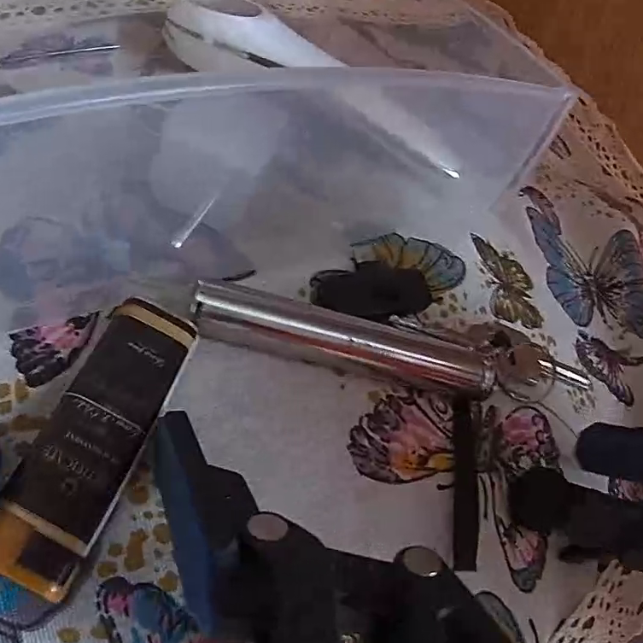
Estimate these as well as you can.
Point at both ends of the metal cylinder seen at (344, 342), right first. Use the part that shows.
(494, 382) and (191, 303)

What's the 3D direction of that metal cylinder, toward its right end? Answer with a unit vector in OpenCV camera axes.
x=0.92, y=0.23, z=0.32

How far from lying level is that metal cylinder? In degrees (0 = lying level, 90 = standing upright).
0°.

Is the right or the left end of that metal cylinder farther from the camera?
The right end.

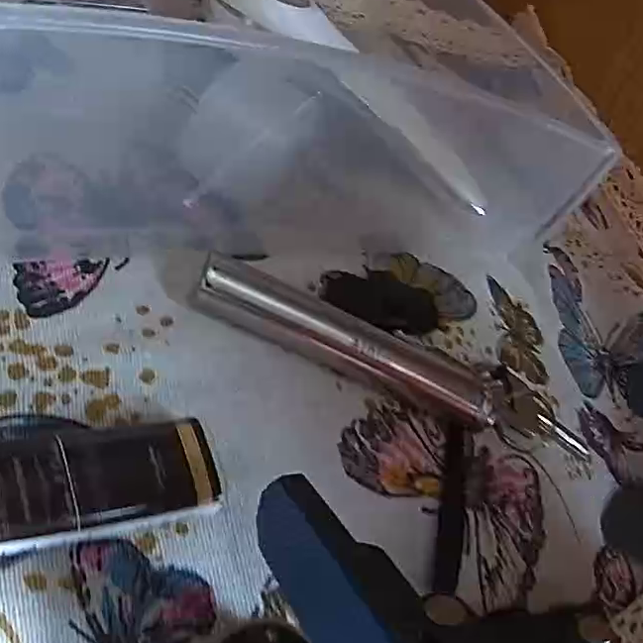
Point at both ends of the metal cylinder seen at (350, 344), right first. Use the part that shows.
(497, 414) and (198, 279)

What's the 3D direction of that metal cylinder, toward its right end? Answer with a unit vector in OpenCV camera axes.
x=0.87, y=0.37, z=0.32

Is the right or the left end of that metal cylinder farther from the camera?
The right end.

